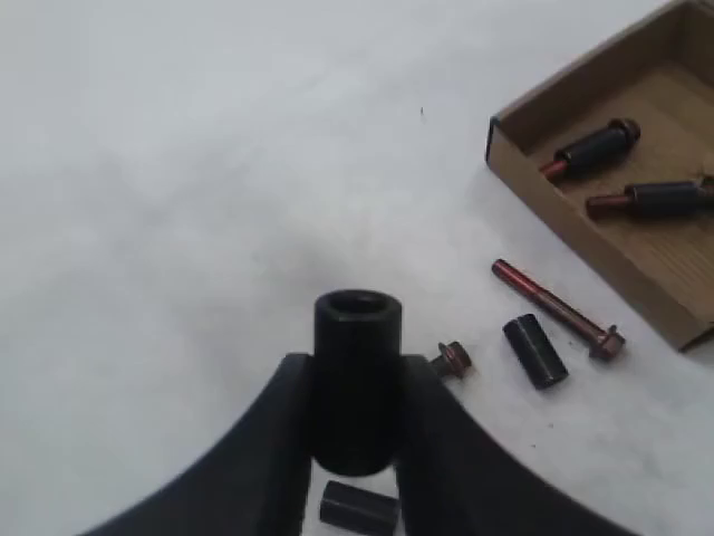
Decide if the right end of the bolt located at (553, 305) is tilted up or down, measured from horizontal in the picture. Down
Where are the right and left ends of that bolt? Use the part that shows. (618, 352) and (493, 263)
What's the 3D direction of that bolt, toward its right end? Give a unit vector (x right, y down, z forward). (0.69, 0.58, -0.43)
